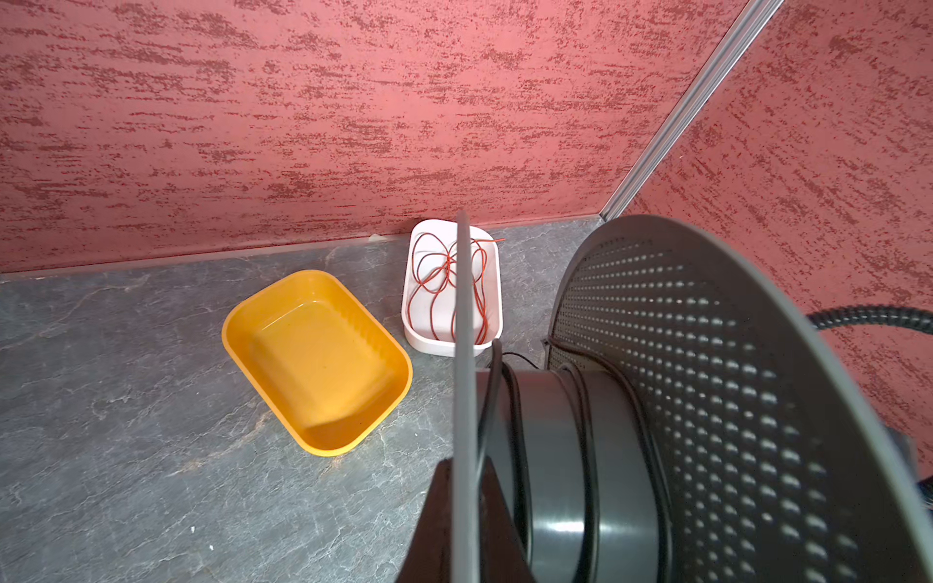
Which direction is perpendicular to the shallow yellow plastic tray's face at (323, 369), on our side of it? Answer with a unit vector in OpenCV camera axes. [0.25, -0.54, -0.80]
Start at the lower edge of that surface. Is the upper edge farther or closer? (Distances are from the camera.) Farther
